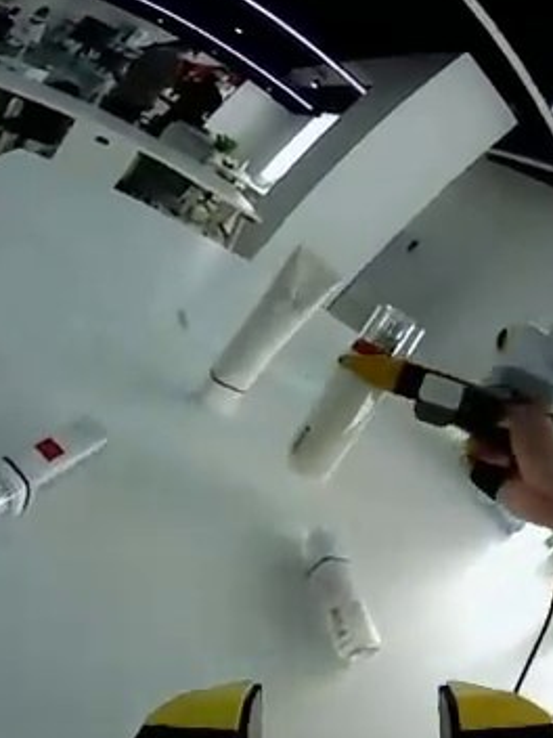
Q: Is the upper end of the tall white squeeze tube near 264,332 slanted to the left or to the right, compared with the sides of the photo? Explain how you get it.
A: Ends: upper 322,260; lower 209,408
Result: to the right
